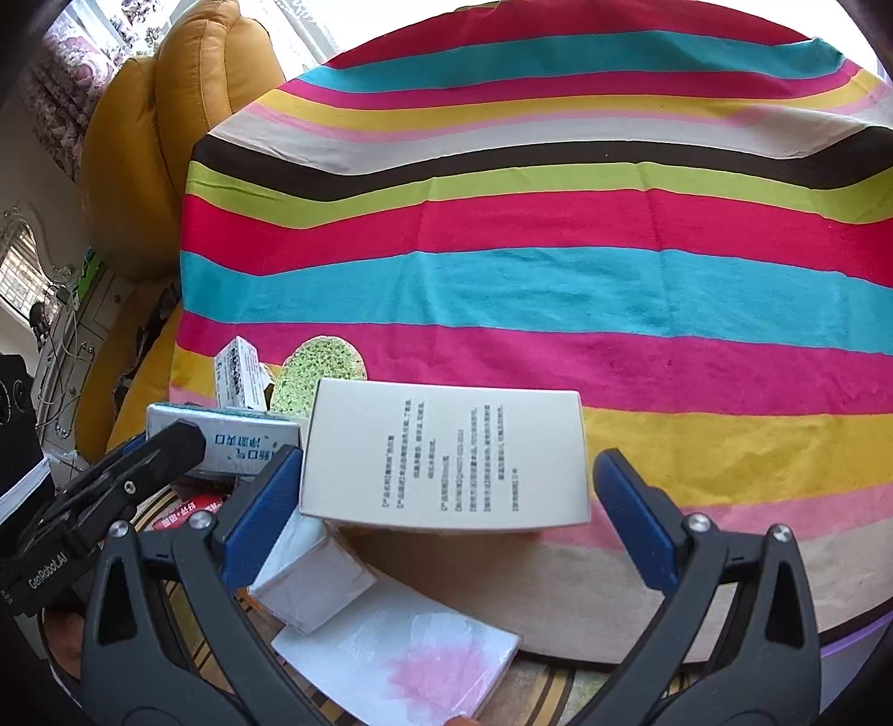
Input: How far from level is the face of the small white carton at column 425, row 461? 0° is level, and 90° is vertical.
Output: 22°
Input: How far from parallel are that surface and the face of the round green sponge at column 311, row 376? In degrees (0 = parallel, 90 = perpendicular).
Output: 24°
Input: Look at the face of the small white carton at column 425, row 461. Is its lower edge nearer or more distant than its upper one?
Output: nearer
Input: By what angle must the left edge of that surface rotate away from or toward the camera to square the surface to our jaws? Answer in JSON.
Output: {"turn": "away", "degrees": 2}
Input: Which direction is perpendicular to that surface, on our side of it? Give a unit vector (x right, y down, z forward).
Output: x=0.02, y=-0.47, z=-0.88
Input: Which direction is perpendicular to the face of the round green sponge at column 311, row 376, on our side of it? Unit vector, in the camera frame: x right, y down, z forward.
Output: x=-0.38, y=-0.42, z=-0.82
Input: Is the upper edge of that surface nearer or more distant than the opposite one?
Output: more distant
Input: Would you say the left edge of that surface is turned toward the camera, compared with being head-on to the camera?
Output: no
